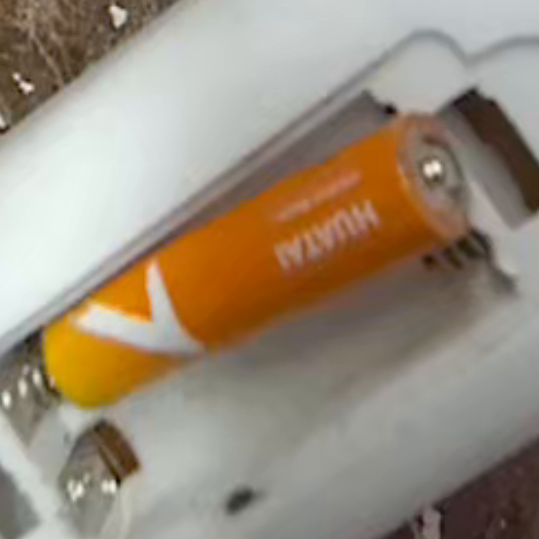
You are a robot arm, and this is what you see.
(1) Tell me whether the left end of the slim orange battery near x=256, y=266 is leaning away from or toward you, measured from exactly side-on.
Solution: away
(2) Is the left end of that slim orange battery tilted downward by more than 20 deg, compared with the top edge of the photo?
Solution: yes
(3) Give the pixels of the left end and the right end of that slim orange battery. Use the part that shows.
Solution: x=49, y=379 and x=457, y=155
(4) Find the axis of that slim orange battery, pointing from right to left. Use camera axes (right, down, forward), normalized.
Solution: [-0.80, 0.40, 0.44]
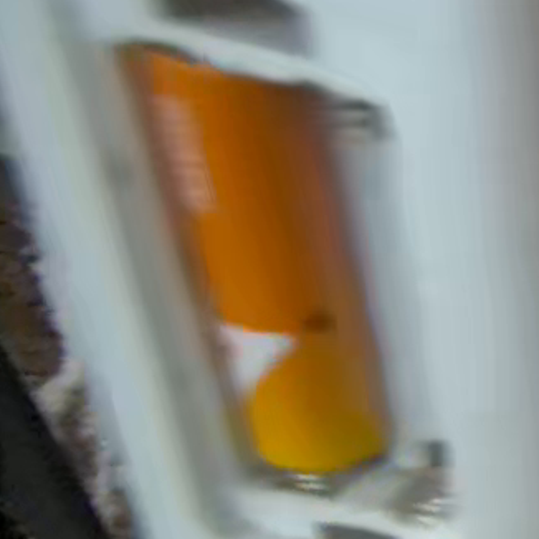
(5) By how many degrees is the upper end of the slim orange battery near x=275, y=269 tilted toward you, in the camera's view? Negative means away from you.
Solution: 25
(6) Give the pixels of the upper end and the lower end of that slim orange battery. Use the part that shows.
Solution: x=209, y=46 and x=335, y=474
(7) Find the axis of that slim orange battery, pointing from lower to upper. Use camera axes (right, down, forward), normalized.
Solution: [-0.15, -0.90, -0.41]
